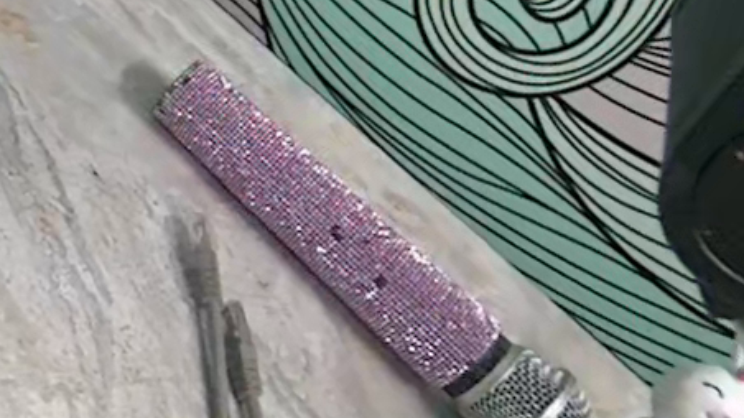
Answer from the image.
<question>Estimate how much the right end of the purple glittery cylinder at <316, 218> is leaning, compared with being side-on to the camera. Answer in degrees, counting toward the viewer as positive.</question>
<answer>-2</answer>
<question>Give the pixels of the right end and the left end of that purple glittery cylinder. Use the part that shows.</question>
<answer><476, 369> and <173, 84></answer>
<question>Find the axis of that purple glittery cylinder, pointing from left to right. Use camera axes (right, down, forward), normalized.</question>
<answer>(0.72, 0.69, 0.05)</answer>
